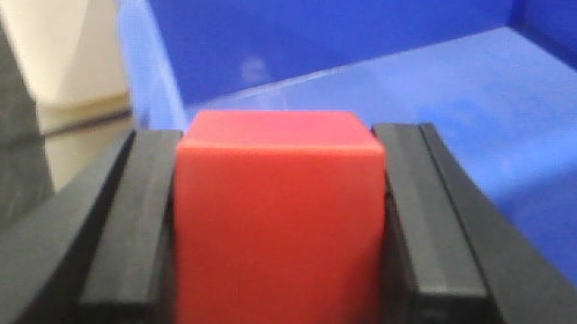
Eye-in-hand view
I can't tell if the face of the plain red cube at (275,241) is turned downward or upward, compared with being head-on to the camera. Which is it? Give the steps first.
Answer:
Normal (right, down, forward): (0.02, 0.41, -0.91)
Result: Down
